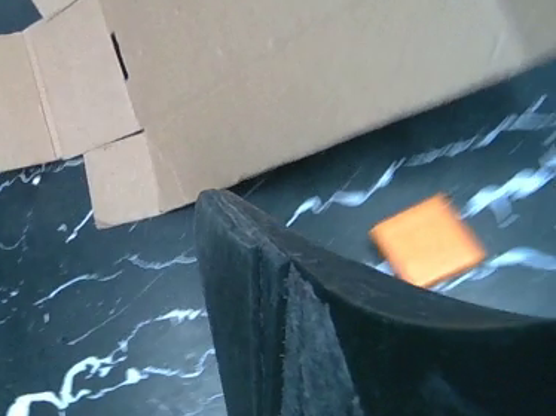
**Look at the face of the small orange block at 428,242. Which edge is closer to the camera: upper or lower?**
The lower edge

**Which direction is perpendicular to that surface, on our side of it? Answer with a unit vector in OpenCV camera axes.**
(-0.15, -0.20, -0.97)

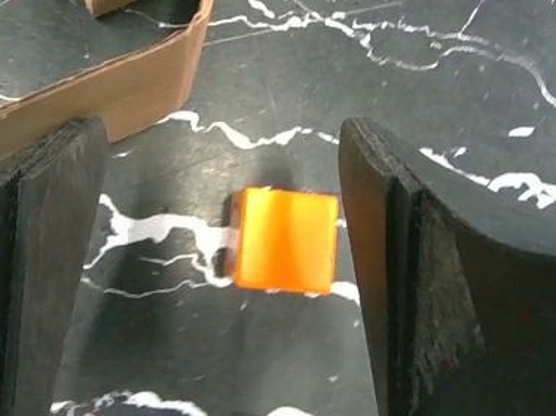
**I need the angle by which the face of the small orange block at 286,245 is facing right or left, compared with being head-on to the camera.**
12° right

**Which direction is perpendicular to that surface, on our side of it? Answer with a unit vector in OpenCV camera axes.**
(0.20, -0.02, -0.98)

